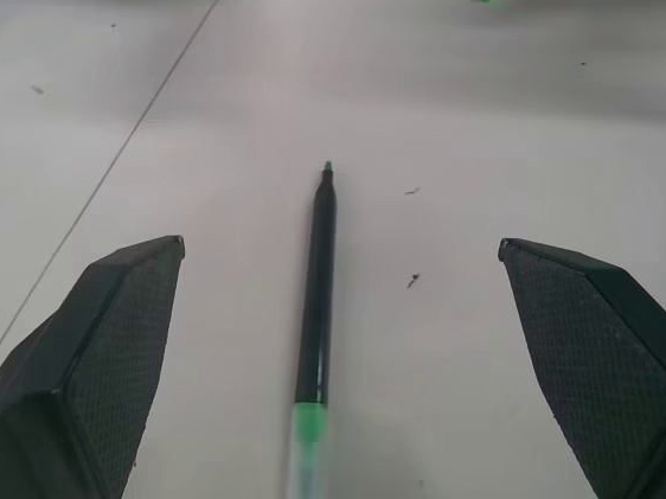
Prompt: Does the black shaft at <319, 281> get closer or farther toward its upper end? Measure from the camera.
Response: farther

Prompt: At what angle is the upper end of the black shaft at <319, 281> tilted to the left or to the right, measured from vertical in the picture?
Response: to the right by 4°

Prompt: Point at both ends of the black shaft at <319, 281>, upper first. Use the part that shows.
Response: <327, 166> and <311, 403>

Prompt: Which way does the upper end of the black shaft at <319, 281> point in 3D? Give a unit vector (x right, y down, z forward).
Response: x=0.05, y=-0.85, z=0.53

